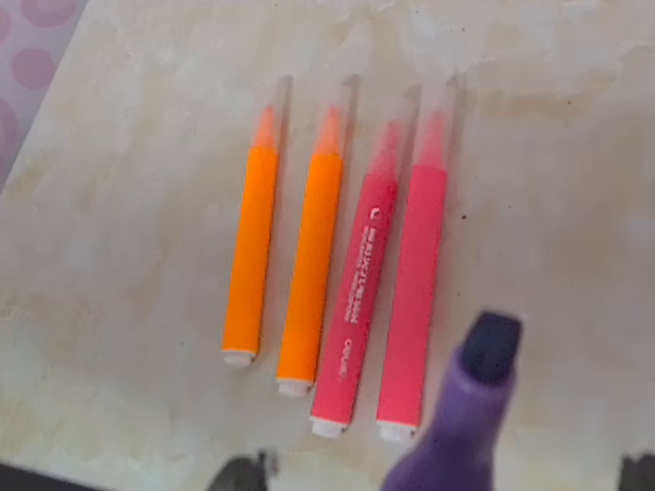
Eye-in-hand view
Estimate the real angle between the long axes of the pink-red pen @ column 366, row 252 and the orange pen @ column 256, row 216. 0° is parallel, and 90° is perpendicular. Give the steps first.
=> Ends: upper column 403, row 86; lower column 326, row 436
Axis, lower to upper (right, down, forward): (0.23, -0.96, 0.17)
Other ends: upper column 275, row 75; lower column 235, row 366
Other axis, lower to upper: (0.07, -0.93, 0.35)
Result: 14°
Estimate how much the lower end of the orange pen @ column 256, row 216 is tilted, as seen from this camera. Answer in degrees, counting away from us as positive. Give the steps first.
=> Ends: lower column 235, row 366; upper column 275, row 75
Axis, upper to lower (right, down, forward): (-0.07, 0.93, -0.35)
Result: -23
